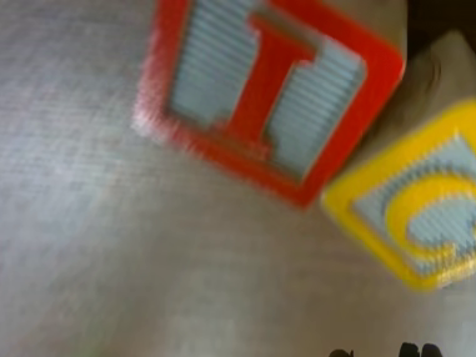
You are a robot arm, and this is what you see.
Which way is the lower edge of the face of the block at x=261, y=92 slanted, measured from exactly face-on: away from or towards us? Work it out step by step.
Normal (right, down, forward): [-0.31, 0.59, -0.74]
Result: Away from us.
